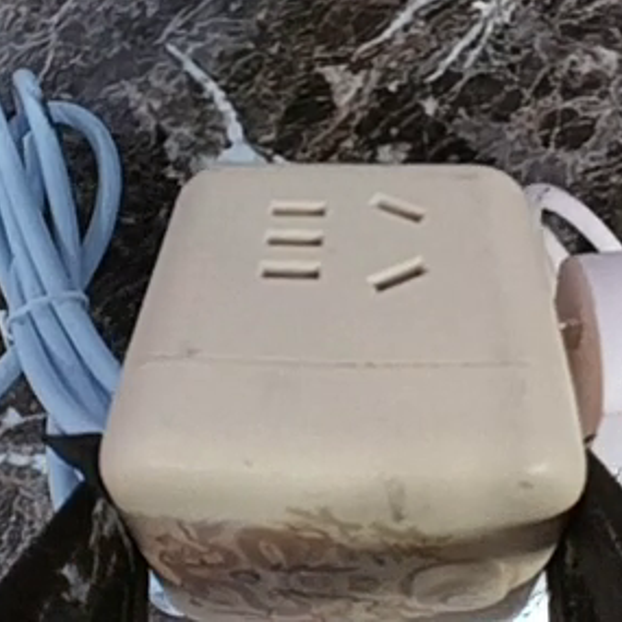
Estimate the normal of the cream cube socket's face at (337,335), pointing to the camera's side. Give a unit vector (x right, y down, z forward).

(-0.04, -0.68, -0.73)

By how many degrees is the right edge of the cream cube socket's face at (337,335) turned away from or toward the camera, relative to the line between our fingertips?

1° away from the camera

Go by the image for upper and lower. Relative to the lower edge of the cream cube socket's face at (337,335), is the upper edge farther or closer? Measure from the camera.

Farther

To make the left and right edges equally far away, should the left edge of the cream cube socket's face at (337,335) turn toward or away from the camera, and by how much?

Turn it 1° toward the camera

